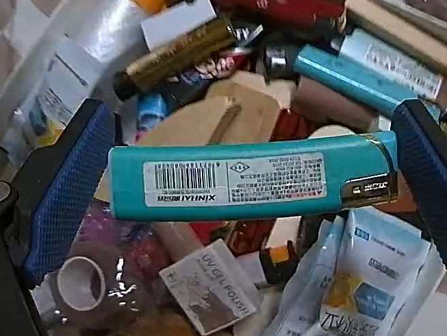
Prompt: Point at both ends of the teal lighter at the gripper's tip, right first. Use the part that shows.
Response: (399, 164) and (108, 185)

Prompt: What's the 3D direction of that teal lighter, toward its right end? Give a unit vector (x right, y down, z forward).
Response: x=1.00, y=-0.06, z=-0.03

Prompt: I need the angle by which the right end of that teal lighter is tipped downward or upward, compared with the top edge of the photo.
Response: upward by 4 deg

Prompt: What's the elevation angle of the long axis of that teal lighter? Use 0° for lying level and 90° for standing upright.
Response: 10 deg

